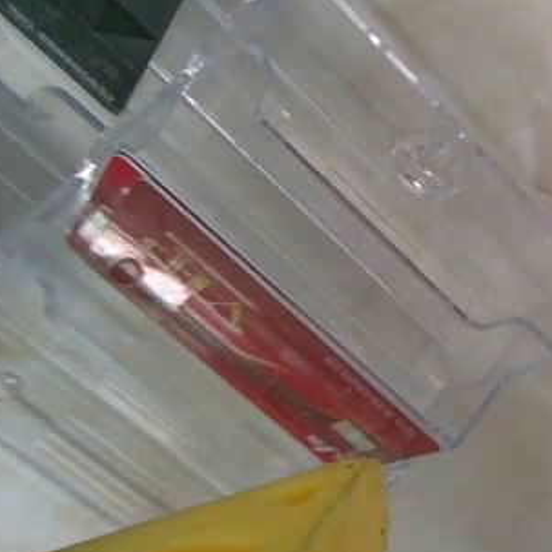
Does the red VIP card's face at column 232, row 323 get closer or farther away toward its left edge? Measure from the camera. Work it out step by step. Normal (right, down, forward): [-0.51, 0.62, -0.59]
Result: Farther away
